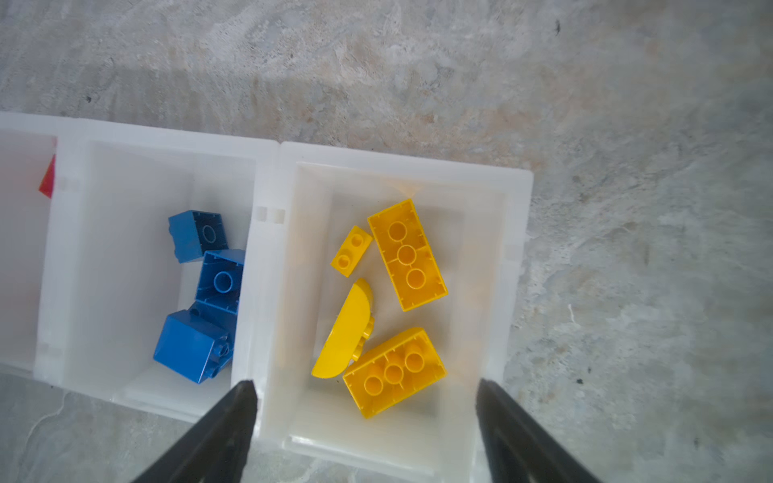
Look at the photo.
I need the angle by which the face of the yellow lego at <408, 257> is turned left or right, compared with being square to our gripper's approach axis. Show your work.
Normal (right, down, forward): [-0.09, 0.04, -1.00]
Fingers: [-0.04, -0.45, 0.89]
Result: Left by 8 deg
